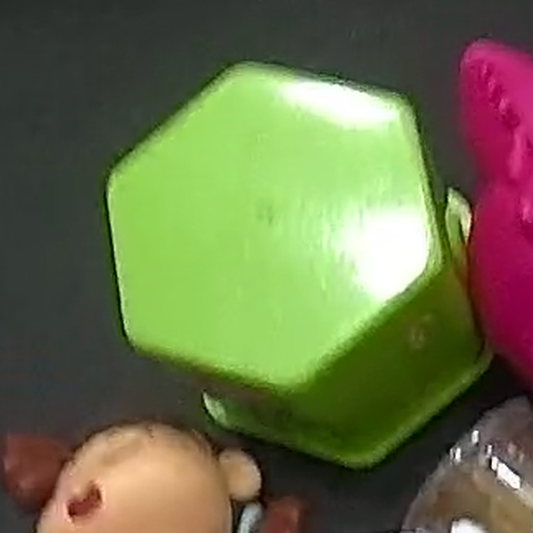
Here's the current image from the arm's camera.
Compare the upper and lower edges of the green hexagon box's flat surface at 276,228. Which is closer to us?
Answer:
lower
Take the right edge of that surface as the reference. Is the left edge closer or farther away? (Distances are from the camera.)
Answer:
farther away
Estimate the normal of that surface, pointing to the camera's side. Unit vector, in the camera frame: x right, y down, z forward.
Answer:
(-0.27, -0.34, -0.90)
